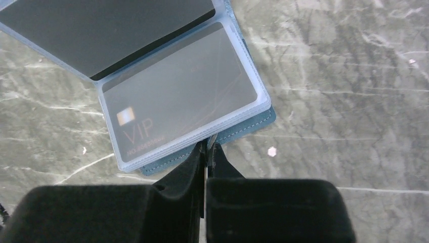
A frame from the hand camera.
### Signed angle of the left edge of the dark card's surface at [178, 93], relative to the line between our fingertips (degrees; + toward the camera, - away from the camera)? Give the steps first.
Normal (right, down, forward): [-0.25, -0.12, -0.96]
Line between the fingertips: [1.00, 0.00, -0.02]
Result: -13

